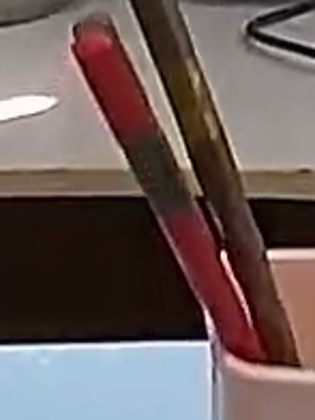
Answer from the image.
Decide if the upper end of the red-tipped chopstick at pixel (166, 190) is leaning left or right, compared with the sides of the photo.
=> Left
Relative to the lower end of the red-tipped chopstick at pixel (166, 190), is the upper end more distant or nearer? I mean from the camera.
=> Nearer
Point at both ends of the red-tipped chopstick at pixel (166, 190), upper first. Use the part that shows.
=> (81, 19) and (249, 363)
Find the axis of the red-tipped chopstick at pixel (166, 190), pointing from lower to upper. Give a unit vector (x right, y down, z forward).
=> [-0.36, -0.74, -0.57]
